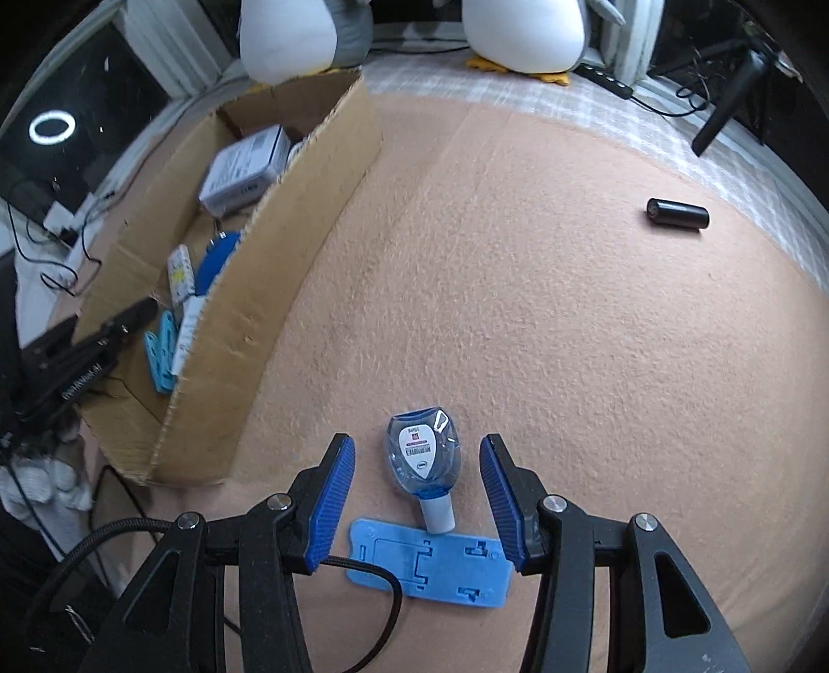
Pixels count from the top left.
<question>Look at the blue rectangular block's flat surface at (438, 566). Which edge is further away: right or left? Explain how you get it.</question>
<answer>Normal (right, down, forward): x=-0.22, y=-0.30, z=-0.93
Result: left</answer>
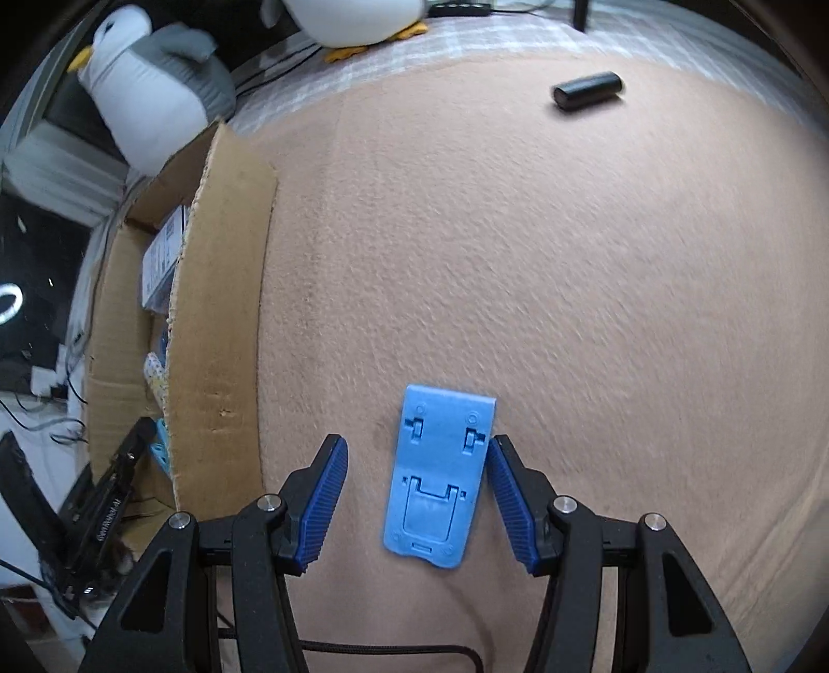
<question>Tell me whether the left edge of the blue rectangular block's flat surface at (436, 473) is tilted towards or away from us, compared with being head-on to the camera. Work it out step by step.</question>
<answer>Normal (right, down, forward): x=-0.33, y=-0.11, z=-0.94
Result: away</answer>
